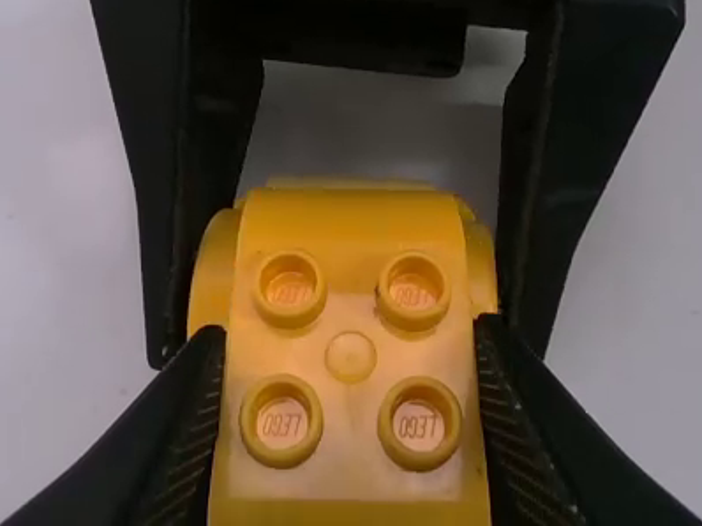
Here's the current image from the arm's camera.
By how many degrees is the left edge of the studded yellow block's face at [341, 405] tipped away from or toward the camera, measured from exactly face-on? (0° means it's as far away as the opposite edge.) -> 0°
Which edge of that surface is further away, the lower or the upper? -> upper
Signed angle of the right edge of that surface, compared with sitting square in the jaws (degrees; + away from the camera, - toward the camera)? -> 1
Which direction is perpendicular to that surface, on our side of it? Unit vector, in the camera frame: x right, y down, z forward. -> (0.01, -0.40, -0.91)
